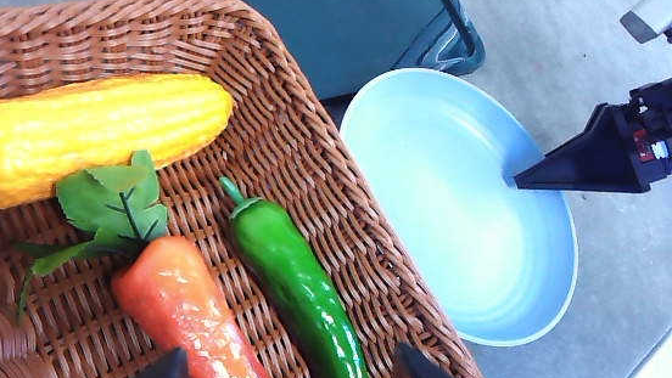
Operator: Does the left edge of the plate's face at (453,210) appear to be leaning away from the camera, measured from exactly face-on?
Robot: No.
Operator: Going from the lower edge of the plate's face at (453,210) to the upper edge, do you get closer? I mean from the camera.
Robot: No.
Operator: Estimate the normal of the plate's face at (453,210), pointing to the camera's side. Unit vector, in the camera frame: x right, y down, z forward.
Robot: (0.46, -0.42, -0.78)
